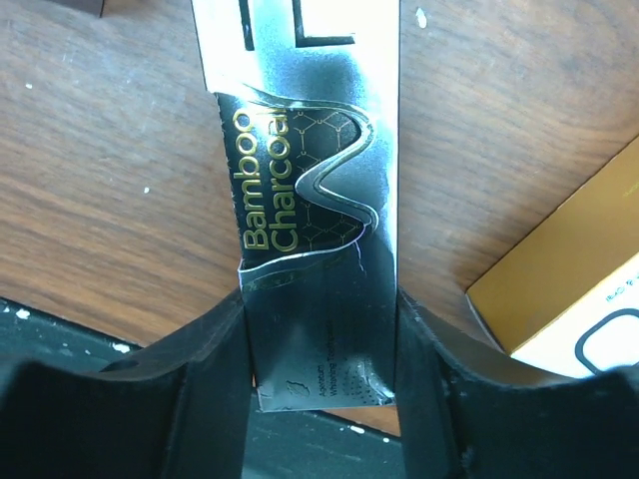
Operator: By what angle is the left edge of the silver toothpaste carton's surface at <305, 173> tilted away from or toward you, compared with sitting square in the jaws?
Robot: 1° toward me
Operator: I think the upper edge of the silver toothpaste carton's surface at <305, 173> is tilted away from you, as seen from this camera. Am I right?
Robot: No
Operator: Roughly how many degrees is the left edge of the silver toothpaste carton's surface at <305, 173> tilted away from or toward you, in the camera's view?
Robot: 2° away from me
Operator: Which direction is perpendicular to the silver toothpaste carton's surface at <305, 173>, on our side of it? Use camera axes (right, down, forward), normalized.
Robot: [0.00, 0.32, -0.95]
